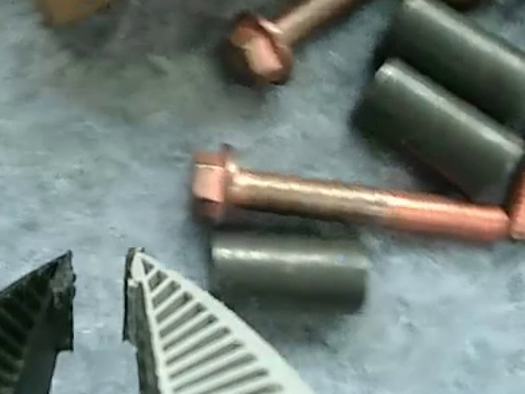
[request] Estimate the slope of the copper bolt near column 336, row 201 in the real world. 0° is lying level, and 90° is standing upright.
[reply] 6°.
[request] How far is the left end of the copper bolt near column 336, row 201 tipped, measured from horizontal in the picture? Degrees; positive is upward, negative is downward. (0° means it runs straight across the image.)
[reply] 8
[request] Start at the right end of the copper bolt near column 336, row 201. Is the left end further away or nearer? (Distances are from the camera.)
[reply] Nearer.
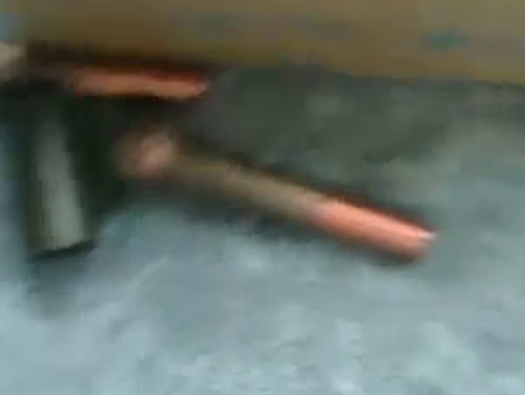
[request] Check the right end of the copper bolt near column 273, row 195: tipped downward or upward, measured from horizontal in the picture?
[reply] Downward.
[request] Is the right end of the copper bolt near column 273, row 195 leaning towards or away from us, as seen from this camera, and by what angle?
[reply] 3° towards us.
